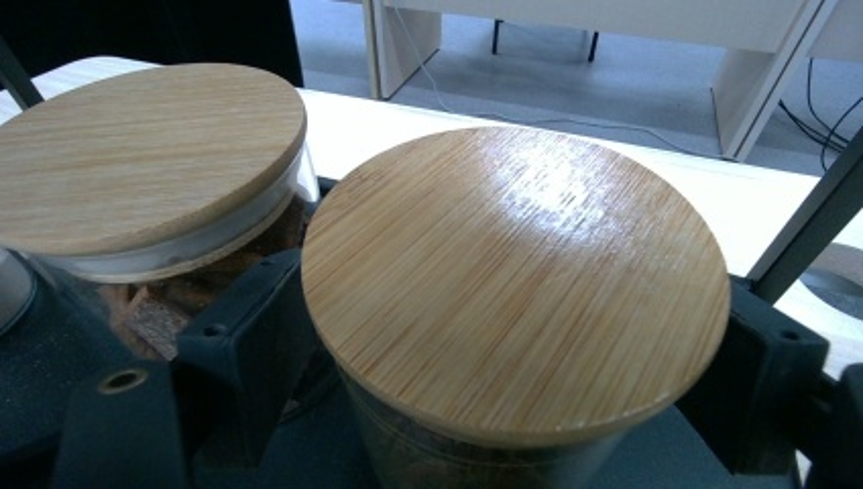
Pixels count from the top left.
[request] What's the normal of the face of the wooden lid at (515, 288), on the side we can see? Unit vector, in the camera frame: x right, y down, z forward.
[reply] (-0.02, -0.67, -0.74)
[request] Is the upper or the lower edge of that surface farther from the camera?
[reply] upper
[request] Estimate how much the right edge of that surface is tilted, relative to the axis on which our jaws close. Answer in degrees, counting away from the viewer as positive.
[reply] -2
